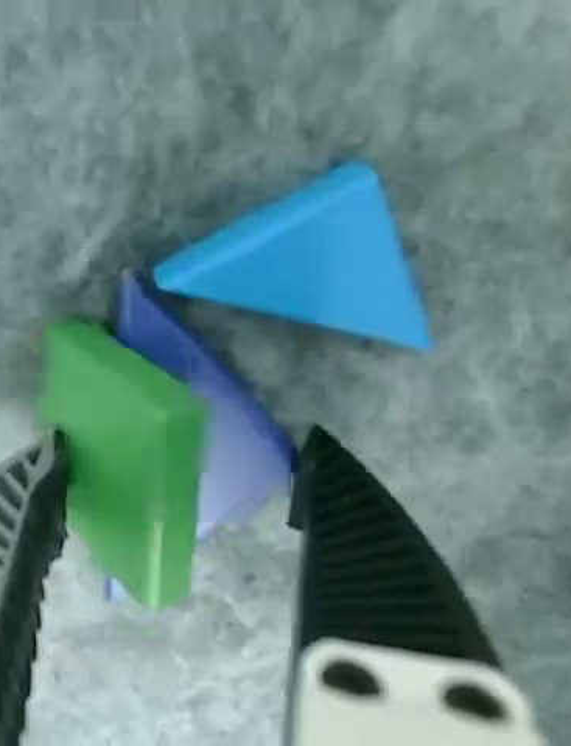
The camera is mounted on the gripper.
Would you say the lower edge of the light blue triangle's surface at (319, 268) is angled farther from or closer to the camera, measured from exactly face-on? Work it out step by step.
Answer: Normal (right, down, forward): x=0.20, y=0.49, z=-0.85
Result: farther from the camera
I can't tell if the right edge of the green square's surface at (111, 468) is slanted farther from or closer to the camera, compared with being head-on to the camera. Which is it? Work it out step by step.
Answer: Normal (right, down, forward): x=-0.65, y=0.24, z=-0.72
Result: closer to the camera
